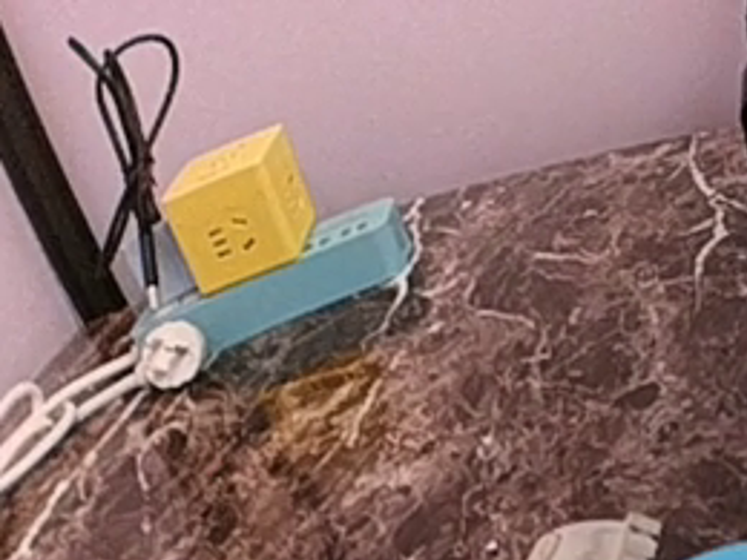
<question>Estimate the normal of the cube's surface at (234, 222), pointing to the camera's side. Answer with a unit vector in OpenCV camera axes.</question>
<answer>(-0.06, 0.43, -0.90)</answer>
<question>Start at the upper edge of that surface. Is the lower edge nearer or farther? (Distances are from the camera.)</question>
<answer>Farther.</answer>
